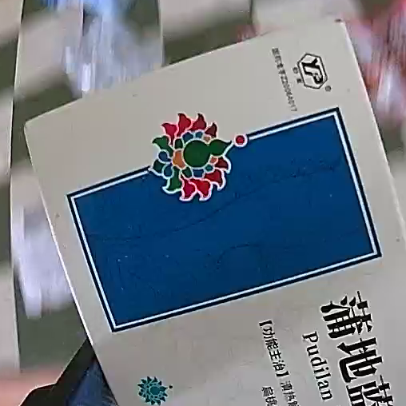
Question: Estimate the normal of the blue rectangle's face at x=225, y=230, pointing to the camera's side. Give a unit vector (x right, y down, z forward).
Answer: x=-0.14, y=0.05, z=-0.99

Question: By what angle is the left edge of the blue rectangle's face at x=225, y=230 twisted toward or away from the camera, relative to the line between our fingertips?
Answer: 0°

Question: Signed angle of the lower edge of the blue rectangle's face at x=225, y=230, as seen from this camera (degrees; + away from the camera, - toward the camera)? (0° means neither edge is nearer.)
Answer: 6

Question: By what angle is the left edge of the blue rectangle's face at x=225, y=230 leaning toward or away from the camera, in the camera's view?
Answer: 6° away from the camera

